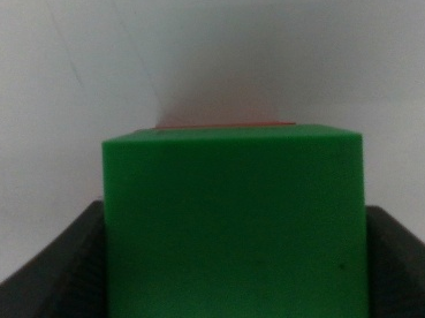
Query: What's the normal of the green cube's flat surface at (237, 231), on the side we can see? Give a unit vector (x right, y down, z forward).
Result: [-0.05, -0.01, -1.00]
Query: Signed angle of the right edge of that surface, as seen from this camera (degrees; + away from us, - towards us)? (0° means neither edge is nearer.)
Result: 0
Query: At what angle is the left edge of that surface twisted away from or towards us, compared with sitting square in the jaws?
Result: away from us by 4°
